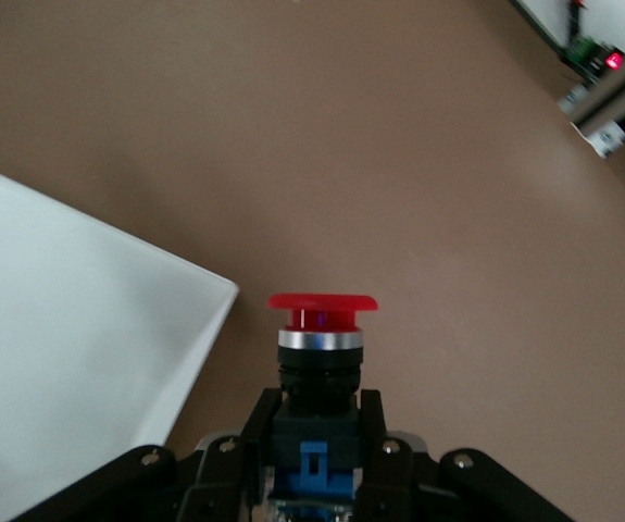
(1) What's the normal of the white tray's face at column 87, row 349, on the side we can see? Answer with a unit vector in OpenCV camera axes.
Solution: (-0.07, -0.13, -0.99)
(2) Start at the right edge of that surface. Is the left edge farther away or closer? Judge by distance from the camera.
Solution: Farther away.
